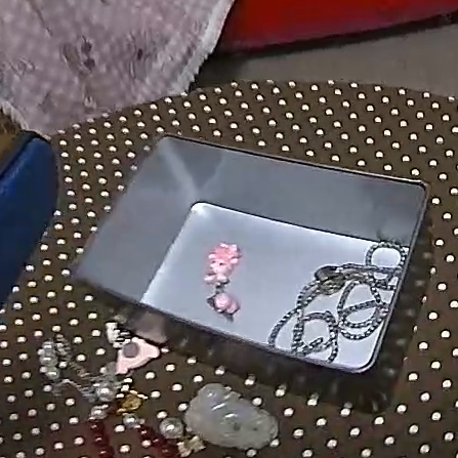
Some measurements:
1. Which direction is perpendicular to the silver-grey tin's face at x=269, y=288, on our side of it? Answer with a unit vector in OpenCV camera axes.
x=-0.25, y=-0.51, z=-0.82
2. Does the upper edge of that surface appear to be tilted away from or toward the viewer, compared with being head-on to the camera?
away from the viewer
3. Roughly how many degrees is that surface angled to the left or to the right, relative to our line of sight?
13° to the left
